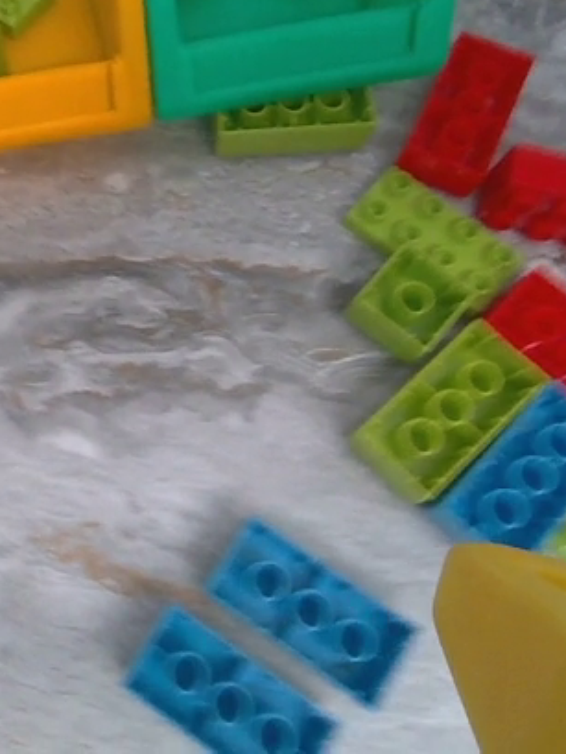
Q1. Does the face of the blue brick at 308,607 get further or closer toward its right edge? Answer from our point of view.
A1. Further.

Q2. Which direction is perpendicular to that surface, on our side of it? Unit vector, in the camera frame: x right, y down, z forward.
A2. (0.18, -0.22, -0.96)

